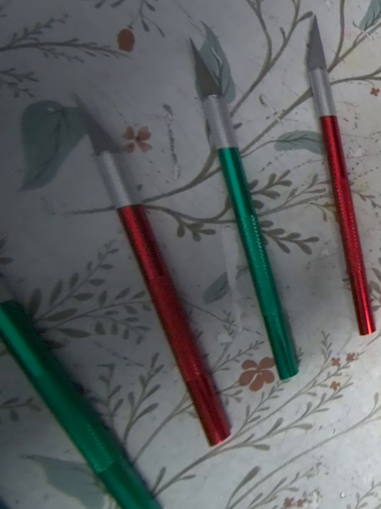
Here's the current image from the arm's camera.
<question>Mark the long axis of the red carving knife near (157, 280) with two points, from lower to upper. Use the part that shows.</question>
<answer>(222, 441) and (84, 100)</answer>
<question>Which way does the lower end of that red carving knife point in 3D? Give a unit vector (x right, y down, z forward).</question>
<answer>(0.32, 0.94, -0.09)</answer>
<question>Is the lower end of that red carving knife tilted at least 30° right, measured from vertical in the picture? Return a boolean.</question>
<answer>false</answer>
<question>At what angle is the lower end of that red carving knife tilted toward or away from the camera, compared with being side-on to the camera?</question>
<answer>toward the camera by 4°</answer>
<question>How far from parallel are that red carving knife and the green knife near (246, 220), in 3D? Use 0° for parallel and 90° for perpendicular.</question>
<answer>4°</answer>
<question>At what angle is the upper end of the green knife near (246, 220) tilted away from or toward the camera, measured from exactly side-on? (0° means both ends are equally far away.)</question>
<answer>away from the camera by 8°</answer>
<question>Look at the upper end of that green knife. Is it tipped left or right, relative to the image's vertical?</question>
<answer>left</answer>
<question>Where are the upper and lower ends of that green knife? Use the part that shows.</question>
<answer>(197, 42) and (291, 377)</answer>
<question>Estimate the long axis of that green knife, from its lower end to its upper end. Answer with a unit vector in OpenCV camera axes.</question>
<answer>(-0.25, -0.97, 0.07)</answer>
